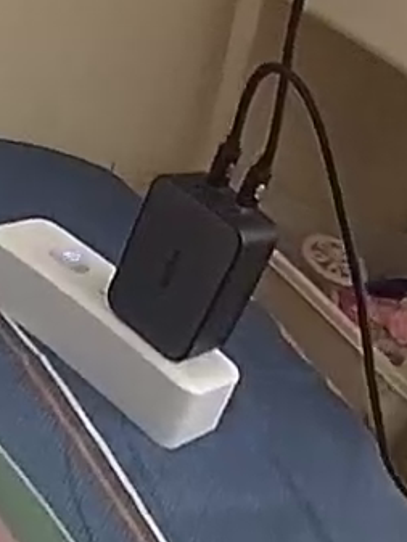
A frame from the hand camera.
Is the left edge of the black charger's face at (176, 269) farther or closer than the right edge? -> Farther
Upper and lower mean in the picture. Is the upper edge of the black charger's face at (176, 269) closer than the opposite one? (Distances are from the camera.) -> Yes
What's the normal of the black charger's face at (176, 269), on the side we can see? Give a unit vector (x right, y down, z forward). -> x=-0.42, y=0.17, z=-0.89
